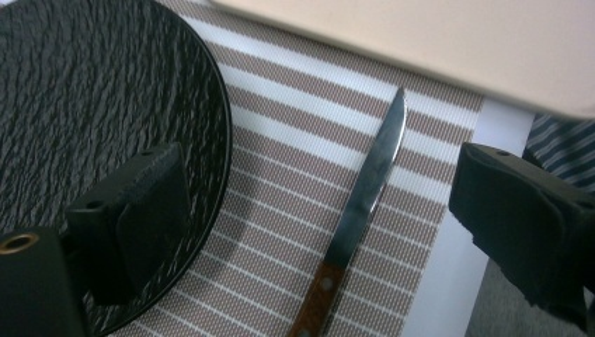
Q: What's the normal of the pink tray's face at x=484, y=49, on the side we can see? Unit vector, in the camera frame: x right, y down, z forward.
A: [-0.10, -0.16, -0.98]
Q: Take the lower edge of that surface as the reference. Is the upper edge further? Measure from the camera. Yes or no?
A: Yes.
